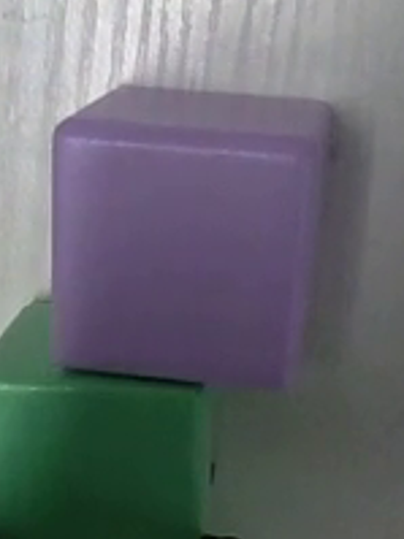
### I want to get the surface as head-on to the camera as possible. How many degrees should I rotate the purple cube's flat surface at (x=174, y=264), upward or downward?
turn it 20° upward

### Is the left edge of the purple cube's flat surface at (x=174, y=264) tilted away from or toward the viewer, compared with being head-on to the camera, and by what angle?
8° away from the viewer

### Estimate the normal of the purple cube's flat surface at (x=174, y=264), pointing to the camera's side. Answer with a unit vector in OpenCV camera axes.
(-0.11, 0.35, -0.93)

